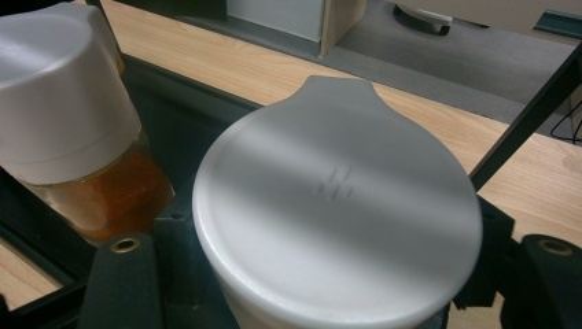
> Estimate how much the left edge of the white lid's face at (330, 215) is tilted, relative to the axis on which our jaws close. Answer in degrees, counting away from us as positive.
-2
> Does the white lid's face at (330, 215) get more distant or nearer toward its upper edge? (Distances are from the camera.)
More distant
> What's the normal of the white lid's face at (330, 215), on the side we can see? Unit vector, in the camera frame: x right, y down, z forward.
x=0.04, y=-0.65, z=-0.76
